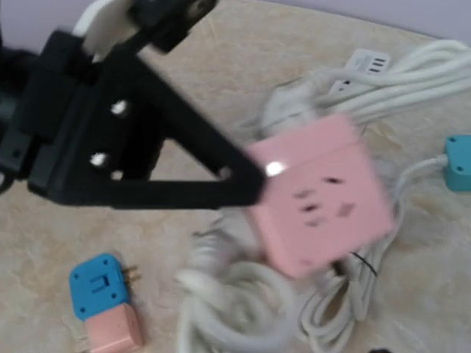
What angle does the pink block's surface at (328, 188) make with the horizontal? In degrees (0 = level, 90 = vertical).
36 deg
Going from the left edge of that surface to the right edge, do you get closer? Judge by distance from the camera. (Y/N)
N
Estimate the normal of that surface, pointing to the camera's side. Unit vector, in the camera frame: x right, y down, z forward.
[0.15, -0.12, -0.98]
